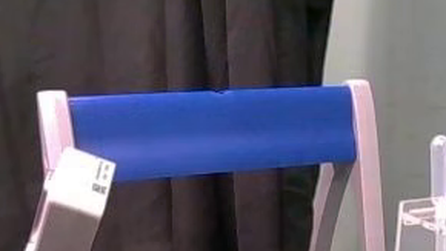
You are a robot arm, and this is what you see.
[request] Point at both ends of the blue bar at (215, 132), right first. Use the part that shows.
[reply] (356, 124) and (73, 141)
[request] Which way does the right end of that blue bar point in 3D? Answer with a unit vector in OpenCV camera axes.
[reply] (0.92, -0.05, 0.39)
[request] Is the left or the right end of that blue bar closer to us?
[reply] Left
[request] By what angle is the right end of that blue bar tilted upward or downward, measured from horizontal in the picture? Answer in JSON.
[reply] {"direction": "up", "degrees": 4}
